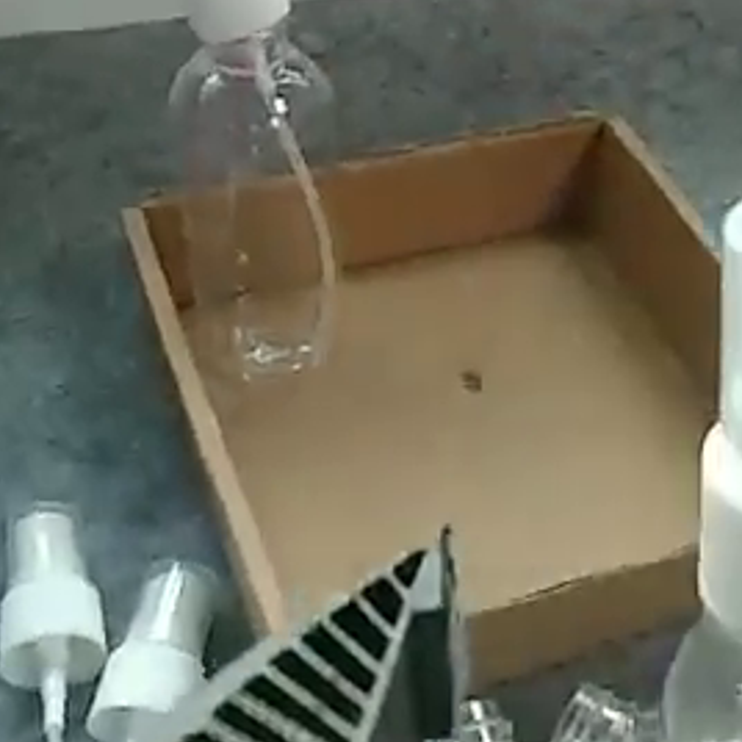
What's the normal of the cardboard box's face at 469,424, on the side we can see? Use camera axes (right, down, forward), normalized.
x=-0.01, y=-0.65, z=-0.76
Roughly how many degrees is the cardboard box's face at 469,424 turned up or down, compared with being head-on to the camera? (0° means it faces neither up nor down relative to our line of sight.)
38° up.
